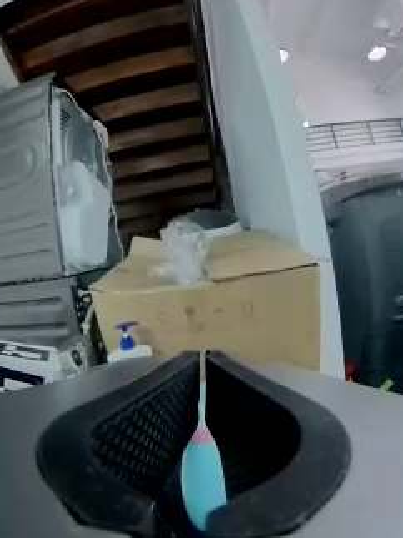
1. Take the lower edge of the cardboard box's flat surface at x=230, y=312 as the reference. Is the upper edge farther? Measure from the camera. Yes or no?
no
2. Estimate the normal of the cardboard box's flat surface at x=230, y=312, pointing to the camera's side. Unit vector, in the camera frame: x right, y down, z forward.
x=-0.09, y=0.31, z=-0.95
